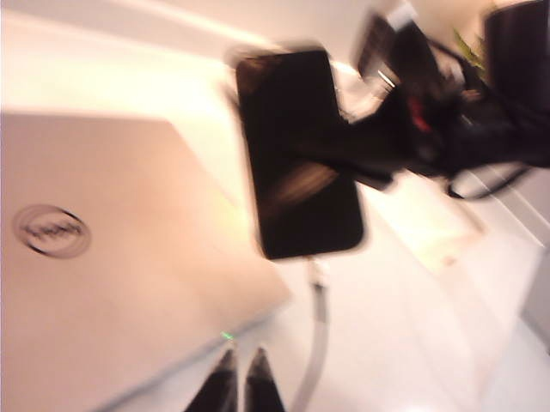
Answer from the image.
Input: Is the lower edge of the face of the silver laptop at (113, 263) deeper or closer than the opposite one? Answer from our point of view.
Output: closer
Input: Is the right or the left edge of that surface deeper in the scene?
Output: the right edge
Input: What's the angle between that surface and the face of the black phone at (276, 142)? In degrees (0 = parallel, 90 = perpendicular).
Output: 48 degrees
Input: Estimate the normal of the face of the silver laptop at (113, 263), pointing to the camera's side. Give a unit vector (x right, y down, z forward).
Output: x=0.55, y=-0.62, z=-0.56
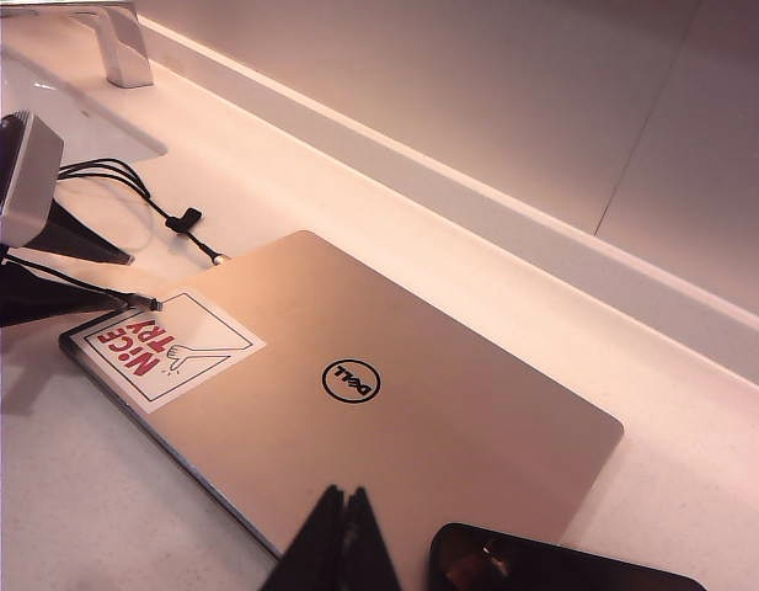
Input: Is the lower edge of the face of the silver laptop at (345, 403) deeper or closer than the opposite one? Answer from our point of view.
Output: closer
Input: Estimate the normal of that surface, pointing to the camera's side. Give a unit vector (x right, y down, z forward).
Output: x=0.15, y=-0.78, z=-0.60
